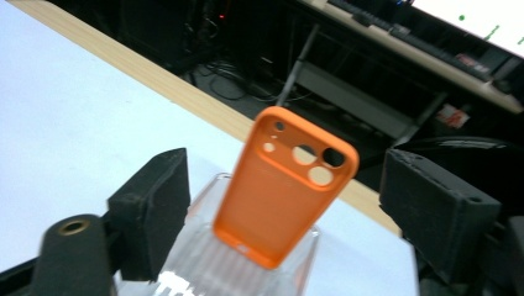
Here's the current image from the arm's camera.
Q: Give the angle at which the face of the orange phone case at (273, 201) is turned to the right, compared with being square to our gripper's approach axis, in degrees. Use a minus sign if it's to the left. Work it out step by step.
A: Normal (right, down, forward): [-0.36, 0.45, -0.82]
Fingers: [-0.01, -0.31, 0.95]
Result: -22
